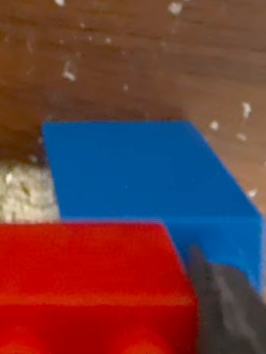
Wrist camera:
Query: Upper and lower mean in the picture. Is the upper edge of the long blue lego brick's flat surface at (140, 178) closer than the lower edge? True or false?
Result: False.
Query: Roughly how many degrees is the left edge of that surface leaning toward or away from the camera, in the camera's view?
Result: 3 degrees toward the camera.
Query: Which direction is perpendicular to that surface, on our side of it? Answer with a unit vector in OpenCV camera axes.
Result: x=0.02, y=-0.90, z=-0.44
